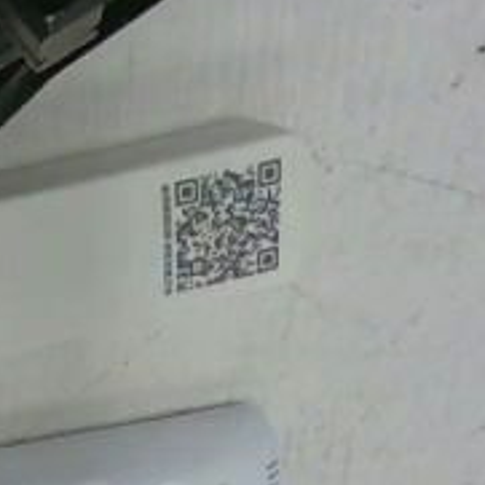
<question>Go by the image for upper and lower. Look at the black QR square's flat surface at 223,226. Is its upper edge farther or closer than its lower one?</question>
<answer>closer</answer>
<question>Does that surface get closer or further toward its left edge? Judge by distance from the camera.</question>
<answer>closer</answer>
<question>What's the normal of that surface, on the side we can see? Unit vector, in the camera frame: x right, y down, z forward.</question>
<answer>x=0.53, y=0.26, z=-0.81</answer>
